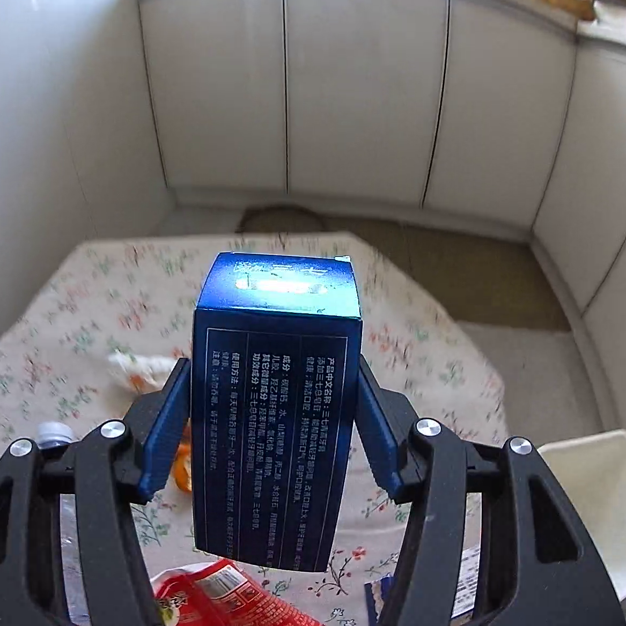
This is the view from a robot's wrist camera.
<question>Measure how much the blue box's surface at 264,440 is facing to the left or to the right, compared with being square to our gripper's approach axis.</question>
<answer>to the left by 5 deg</answer>
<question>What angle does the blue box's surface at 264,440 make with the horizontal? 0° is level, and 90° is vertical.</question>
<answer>43 deg</answer>
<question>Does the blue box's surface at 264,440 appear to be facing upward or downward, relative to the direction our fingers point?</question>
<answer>upward</answer>
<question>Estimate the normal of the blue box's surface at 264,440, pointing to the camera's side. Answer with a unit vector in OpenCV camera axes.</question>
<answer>[0.05, 0.03, -1.00]</answer>
